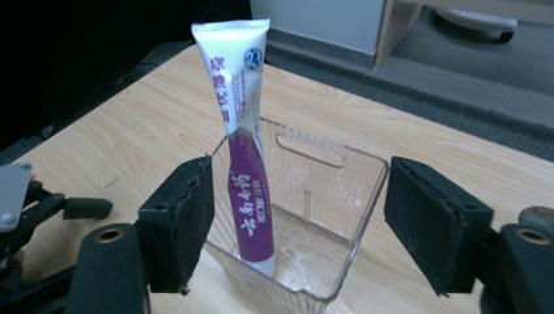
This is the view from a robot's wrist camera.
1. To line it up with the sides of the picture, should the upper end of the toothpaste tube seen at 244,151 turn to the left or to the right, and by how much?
turn it right by 7 degrees
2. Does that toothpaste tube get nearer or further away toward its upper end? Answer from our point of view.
nearer
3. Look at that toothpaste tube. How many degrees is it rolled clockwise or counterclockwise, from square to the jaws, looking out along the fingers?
CCW by 4 degrees
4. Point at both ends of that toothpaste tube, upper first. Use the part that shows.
230,21 and 259,277
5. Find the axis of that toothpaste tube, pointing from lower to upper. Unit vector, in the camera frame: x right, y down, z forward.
[-0.06, -0.92, -0.39]
